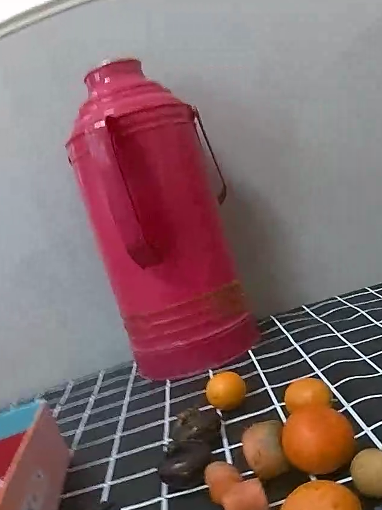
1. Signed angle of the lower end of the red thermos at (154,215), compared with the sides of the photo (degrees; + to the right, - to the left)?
16
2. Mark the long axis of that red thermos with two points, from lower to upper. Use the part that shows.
(202,373) and (111,60)
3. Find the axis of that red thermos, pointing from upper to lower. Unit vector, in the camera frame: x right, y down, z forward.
(0.28, 0.95, 0.11)
